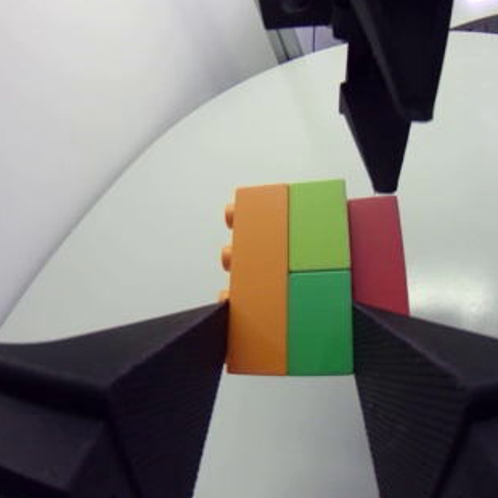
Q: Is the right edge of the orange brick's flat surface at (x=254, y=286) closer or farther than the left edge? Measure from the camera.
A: closer
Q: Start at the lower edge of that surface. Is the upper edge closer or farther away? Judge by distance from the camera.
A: farther away
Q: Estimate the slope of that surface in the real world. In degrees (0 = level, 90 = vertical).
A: 26°
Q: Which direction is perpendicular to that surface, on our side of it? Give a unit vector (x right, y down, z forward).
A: (-0.26, -0.33, -0.91)
